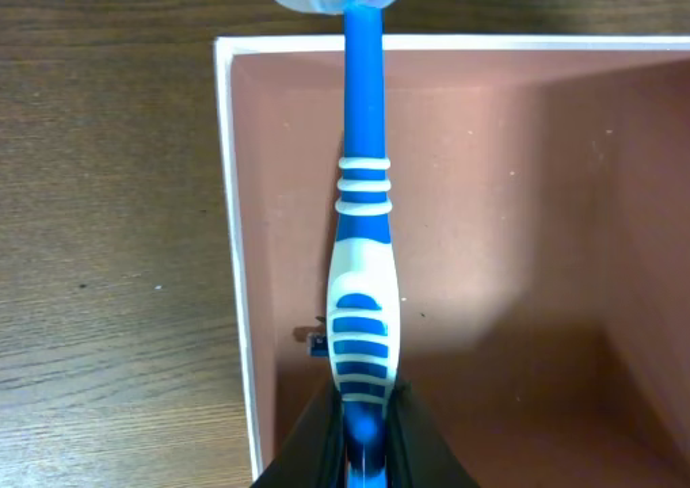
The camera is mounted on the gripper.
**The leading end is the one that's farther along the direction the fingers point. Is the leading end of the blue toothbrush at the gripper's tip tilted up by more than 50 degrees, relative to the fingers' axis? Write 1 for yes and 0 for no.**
1

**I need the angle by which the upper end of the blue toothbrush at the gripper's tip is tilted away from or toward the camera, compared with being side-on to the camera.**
toward by 4 degrees

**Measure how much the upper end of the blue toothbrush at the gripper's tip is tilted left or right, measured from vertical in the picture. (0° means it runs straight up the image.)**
0 degrees

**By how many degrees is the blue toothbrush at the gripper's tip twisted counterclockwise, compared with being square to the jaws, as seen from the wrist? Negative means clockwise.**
0

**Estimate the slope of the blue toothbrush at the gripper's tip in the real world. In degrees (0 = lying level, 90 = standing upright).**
8 degrees

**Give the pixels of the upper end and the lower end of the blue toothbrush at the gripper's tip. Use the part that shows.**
366,7 and 362,487

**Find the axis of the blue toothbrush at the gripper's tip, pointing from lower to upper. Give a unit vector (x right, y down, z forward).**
[0.01, -1.00, -0.04]

